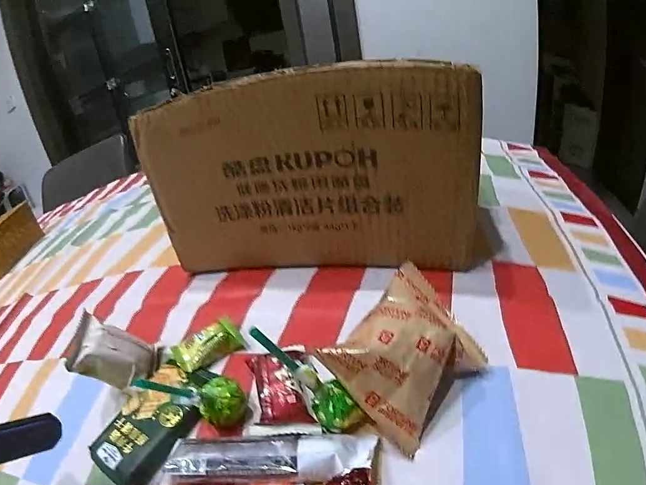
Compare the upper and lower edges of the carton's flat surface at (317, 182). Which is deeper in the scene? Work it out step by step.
Normal (right, down, forward): x=-0.21, y=0.52, z=-0.83
Result: The lower edge
